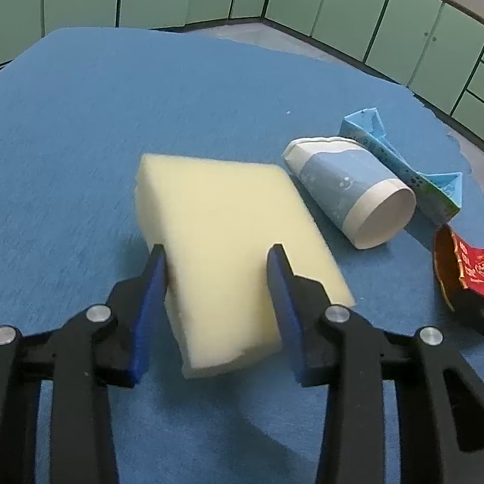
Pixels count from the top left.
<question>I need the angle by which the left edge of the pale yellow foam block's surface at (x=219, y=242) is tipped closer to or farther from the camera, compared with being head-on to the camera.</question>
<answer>Closer to the camera by 23 degrees.</answer>
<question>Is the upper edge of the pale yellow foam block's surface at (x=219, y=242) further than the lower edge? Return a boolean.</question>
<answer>True</answer>
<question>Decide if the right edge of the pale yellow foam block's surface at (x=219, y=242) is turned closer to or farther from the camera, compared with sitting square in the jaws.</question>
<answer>Farther from the camera.</answer>
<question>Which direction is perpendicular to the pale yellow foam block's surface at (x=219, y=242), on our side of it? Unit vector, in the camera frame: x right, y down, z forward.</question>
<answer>[0.40, -0.49, -0.77]</answer>
